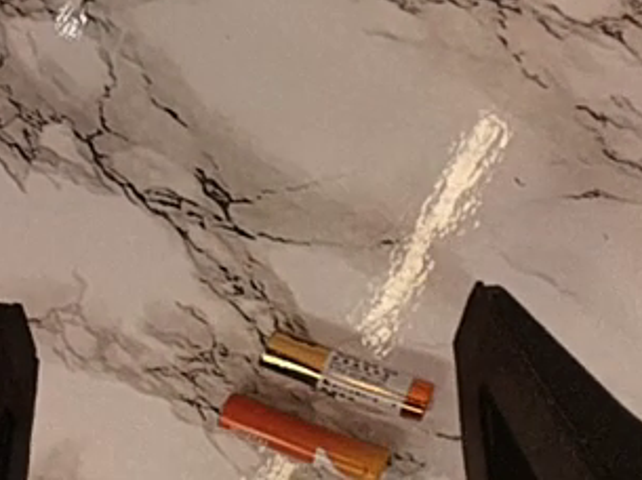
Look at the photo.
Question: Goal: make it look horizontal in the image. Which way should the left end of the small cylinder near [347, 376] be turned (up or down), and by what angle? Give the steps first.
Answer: Ends: left [266, 347]; right [429, 403]
Result: turn it 19 degrees down

